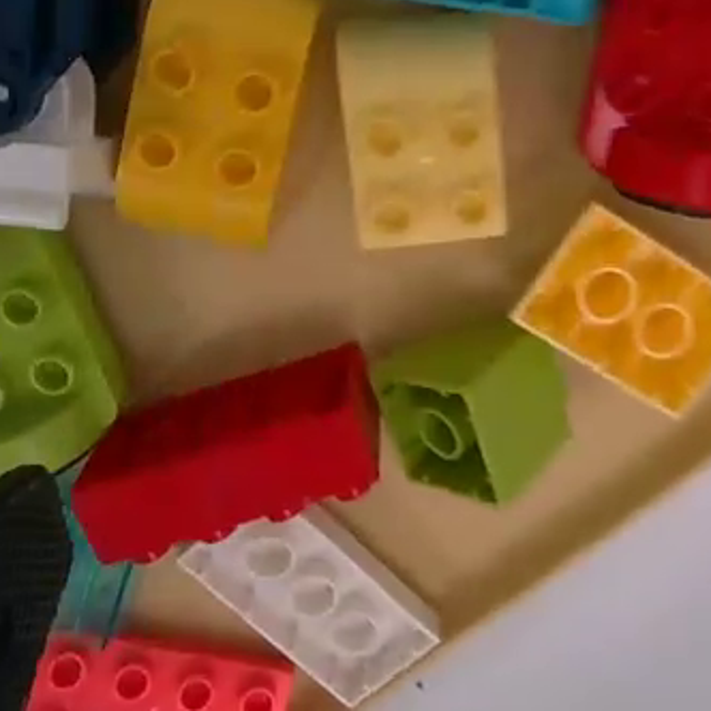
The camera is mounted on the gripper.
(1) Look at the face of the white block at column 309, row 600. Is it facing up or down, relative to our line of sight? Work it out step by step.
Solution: Normal (right, down, forward): [-0.05, 0.45, -0.89]
Result: Down.
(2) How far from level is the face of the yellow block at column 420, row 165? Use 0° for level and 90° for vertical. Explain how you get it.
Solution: Normal (right, down, forward): [-0.04, 0.35, -0.94]
Up: [-0.05, 0.43, -0.90]
Result: 5 degrees.
